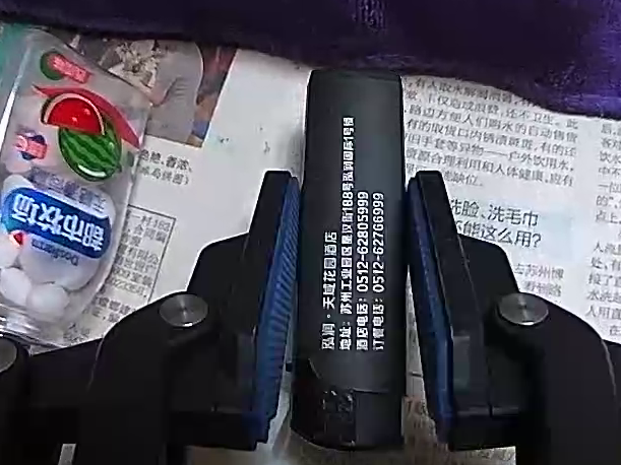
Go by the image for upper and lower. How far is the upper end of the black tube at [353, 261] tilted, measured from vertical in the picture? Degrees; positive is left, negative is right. -3
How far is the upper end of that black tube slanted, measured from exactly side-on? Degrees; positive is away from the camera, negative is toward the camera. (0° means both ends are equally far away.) 14
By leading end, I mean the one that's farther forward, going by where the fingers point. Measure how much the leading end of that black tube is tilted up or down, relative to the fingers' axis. up by 42°
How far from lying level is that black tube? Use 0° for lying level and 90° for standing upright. 1°
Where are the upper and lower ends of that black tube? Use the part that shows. [361, 71] and [344, 449]
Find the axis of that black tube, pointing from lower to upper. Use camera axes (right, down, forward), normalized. [0.07, -0.96, 0.26]
